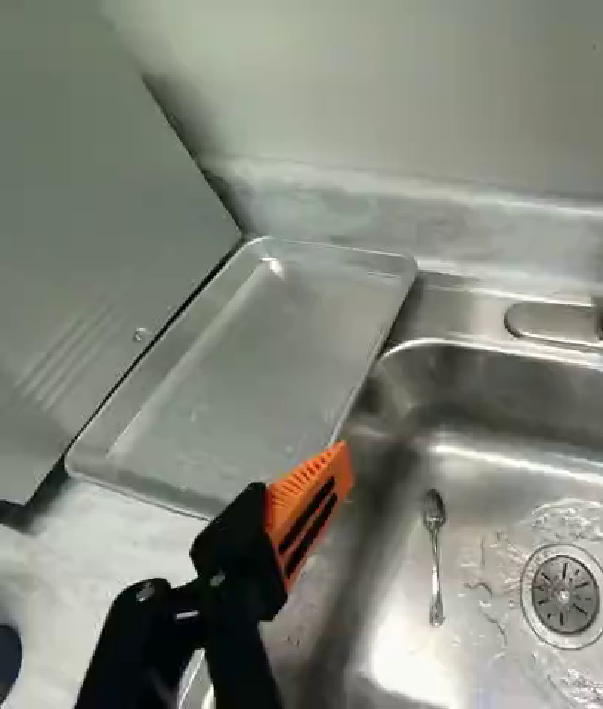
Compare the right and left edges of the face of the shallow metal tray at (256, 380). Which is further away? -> left
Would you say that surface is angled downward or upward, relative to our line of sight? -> up
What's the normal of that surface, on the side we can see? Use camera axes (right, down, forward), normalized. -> [-0.39, -0.57, -0.72]
